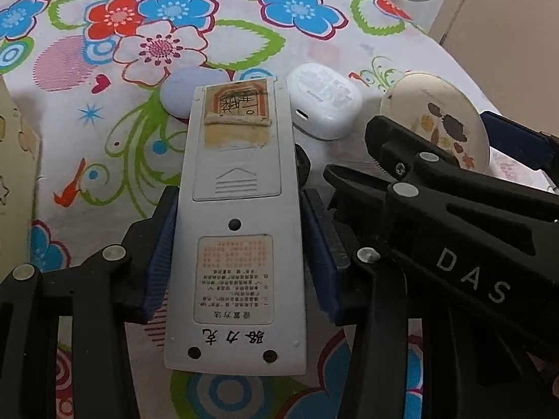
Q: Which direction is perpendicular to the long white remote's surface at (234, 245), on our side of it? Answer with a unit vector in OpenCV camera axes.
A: x=-0.09, y=-0.38, z=-0.92
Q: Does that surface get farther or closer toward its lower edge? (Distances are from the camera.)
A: Closer
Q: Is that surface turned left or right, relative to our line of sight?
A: Left
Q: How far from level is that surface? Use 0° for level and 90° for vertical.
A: 15°
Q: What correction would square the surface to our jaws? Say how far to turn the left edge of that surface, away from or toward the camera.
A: Turn it toward the camera by 12°
